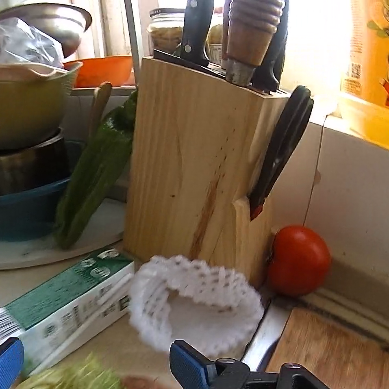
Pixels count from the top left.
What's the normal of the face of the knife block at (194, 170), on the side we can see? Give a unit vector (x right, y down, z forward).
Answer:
(-0.58, 0.31, -0.75)
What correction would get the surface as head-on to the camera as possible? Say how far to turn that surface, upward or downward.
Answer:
turn it up by 18°
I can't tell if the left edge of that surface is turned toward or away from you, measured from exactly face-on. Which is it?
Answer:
away
